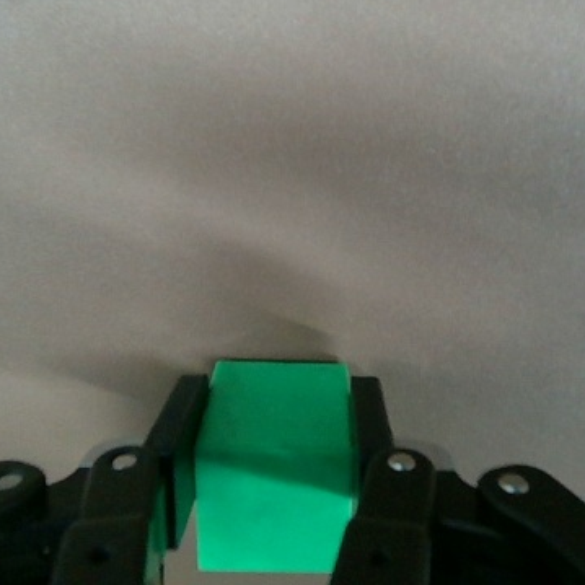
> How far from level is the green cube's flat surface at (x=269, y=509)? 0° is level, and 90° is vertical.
3 deg
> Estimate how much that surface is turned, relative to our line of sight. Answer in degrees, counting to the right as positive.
-3
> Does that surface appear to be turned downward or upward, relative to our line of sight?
downward
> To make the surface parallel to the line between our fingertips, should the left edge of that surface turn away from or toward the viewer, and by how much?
turn it away from the viewer by 1 deg
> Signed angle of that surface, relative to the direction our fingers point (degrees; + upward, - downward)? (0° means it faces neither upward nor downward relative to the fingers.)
-7
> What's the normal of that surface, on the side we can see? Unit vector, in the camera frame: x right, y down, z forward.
x=-0.02, y=0.34, z=-0.94
